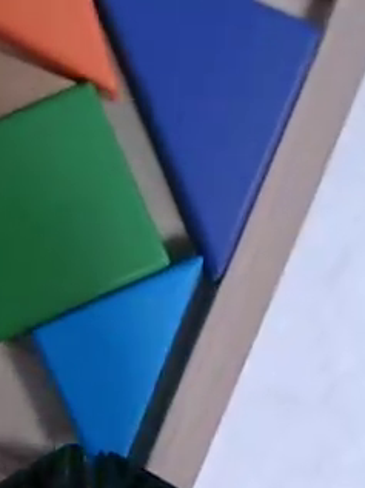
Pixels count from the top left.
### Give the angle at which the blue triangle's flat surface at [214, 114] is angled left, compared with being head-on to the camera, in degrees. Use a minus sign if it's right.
-11

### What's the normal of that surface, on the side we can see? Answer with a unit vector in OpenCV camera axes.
x=0.15, y=-0.05, z=-0.99

